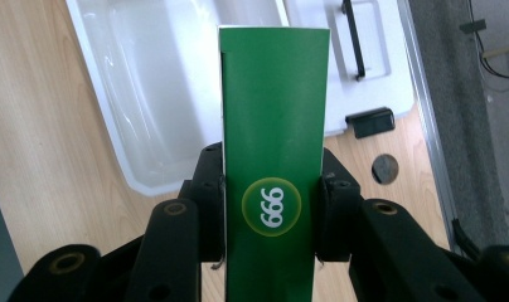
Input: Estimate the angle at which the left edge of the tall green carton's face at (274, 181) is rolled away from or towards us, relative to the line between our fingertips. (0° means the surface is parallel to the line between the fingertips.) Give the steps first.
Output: Normal (right, down, forward): x=0.04, y=0.19, z=-0.98
Line between the fingertips: x=1.00, y=0.01, z=0.05
Result: 0 deg
